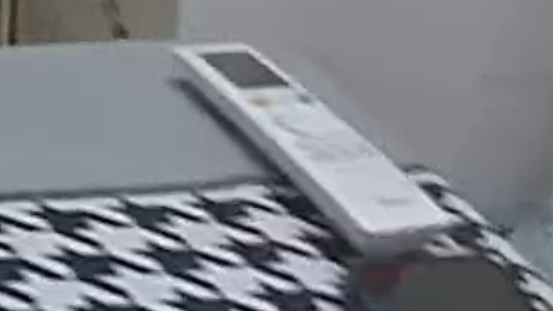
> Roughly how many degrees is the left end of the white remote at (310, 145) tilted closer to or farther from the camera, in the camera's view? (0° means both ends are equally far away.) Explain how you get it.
Ends: left (181, 39); right (431, 258)
Axis, right to left (right, down, forward): [-0.53, -0.43, 0.73]
Result: 47° farther from the camera
